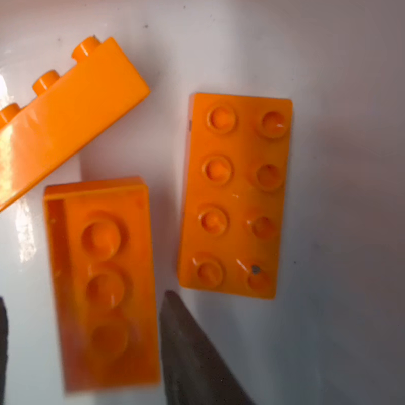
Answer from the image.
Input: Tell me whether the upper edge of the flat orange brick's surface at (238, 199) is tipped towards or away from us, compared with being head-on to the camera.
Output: Towards.
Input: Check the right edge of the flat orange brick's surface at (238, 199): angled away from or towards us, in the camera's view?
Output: Away.
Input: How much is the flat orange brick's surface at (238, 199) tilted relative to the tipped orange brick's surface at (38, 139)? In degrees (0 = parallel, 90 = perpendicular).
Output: 0°.
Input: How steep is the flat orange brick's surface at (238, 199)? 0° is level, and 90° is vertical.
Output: 1°.
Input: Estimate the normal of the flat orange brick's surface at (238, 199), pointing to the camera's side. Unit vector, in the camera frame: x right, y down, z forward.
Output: (0.20, 0.26, -0.94)
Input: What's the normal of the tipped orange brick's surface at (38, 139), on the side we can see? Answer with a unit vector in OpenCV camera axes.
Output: (0.20, 0.26, -0.94)
